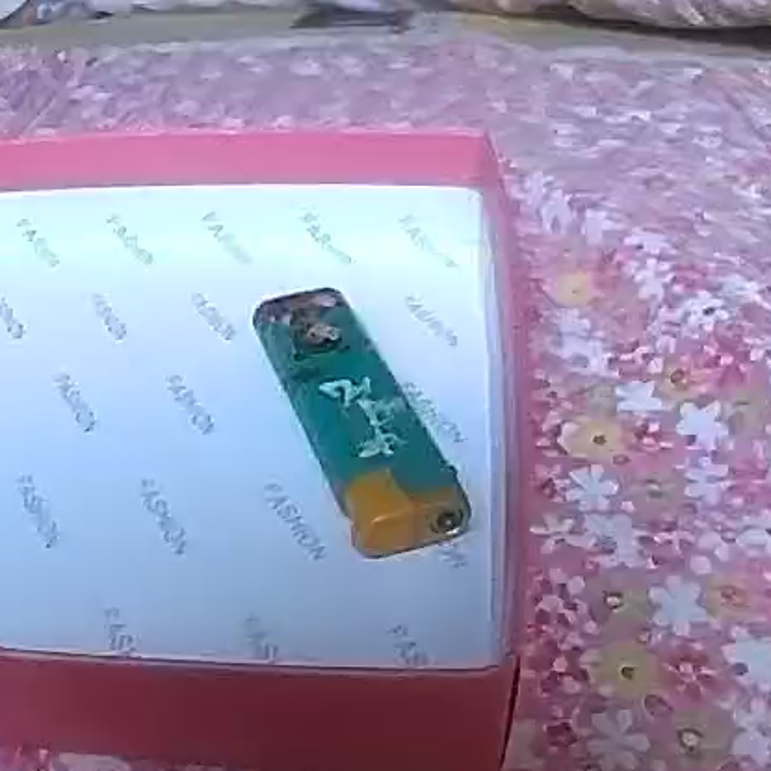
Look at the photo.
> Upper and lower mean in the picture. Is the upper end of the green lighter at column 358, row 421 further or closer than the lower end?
Further
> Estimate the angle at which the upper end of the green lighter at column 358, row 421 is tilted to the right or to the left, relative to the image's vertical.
To the left by 28°
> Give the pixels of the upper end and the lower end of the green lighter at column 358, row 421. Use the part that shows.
column 286, row 288 and column 426, row 555
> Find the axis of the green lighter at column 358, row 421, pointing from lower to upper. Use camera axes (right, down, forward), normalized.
x=-0.34, y=-0.59, z=0.73
